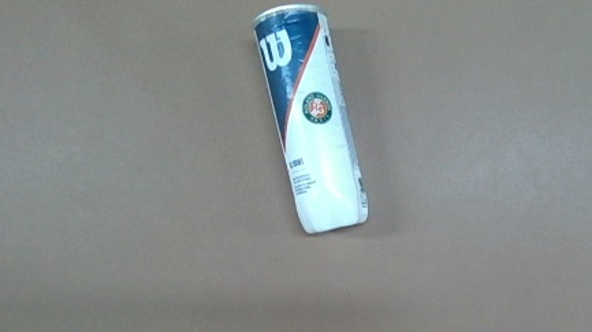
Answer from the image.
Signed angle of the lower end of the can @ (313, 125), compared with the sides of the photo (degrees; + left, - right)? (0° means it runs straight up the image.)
-14
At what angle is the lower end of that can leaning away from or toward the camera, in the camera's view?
7° toward.
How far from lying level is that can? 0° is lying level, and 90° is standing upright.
4°.
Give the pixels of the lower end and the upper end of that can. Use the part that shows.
(339, 228) and (284, 5)
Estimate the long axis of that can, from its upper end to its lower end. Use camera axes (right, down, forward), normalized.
[0.23, 0.97, -0.06]
